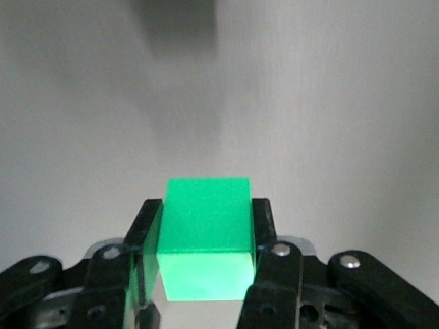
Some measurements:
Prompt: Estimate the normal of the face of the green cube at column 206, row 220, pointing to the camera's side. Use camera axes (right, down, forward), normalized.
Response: x=-0.05, y=-0.77, z=-0.63

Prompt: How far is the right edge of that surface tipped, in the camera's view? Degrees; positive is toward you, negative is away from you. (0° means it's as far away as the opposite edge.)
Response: 6

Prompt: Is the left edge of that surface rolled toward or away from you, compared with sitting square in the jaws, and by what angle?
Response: 1° away from me

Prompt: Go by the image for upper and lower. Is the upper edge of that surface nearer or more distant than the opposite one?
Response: more distant

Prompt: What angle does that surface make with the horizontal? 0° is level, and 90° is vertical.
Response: 81°

